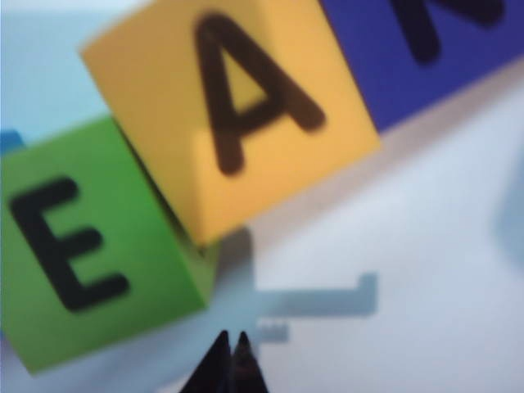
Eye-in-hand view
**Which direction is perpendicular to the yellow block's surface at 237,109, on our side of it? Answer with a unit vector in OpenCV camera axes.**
[0.05, 0.24, -0.97]

